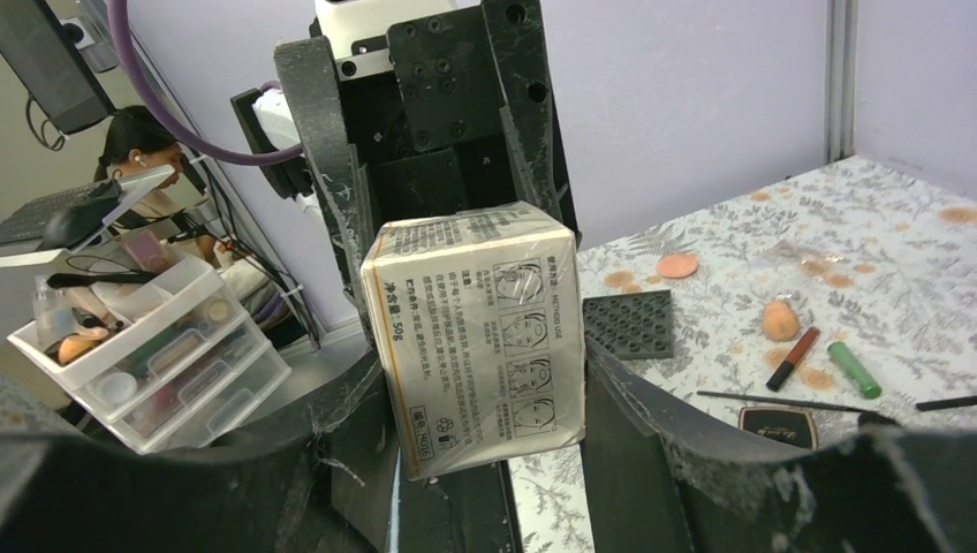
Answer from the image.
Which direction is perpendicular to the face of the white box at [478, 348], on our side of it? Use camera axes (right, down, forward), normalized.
(0.14, 0.26, -0.96)
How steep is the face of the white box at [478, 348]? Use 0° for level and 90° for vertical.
77 degrees
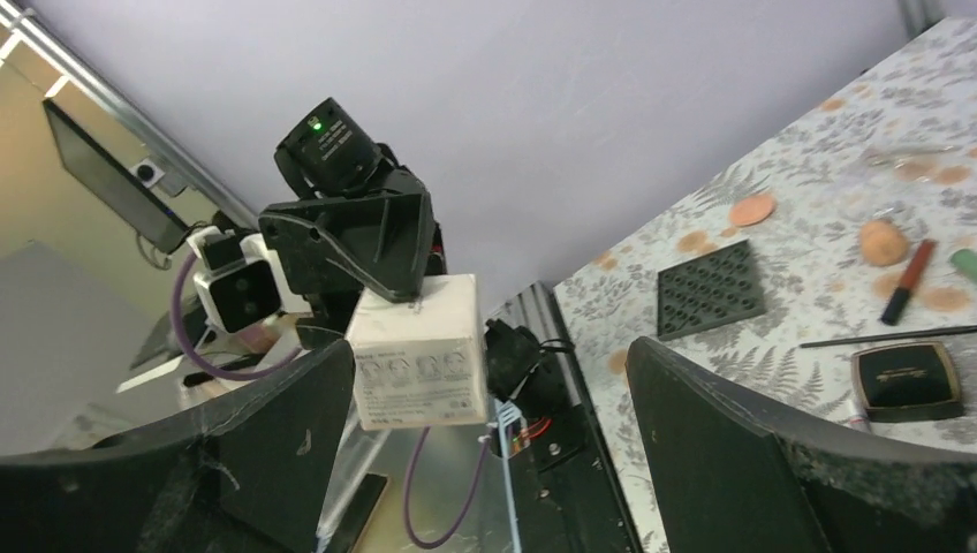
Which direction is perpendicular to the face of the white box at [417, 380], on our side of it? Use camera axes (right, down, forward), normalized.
(0.01, 0.43, -0.90)
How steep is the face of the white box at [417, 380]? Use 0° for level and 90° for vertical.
86 degrees
